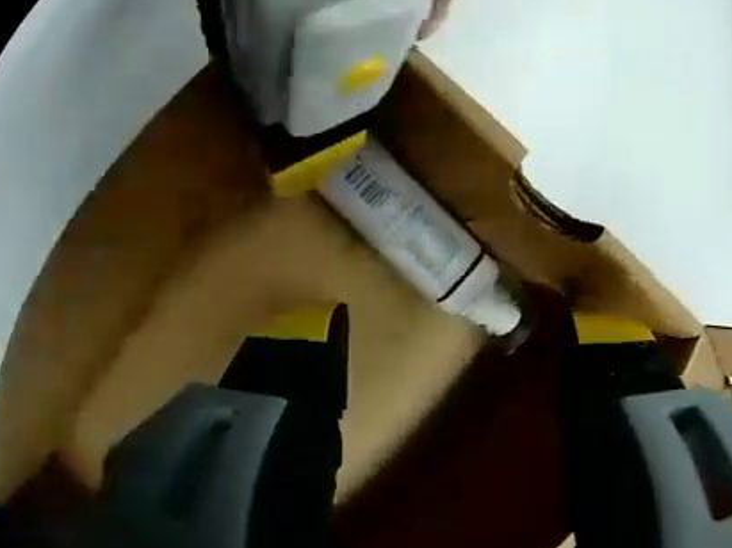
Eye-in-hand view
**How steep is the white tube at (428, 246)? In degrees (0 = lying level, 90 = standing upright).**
4°

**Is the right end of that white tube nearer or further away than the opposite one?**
Further away

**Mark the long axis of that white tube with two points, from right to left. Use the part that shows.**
(515, 328) and (345, 160)

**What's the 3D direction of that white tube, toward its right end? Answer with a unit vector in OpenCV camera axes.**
[0.70, 0.67, 0.24]

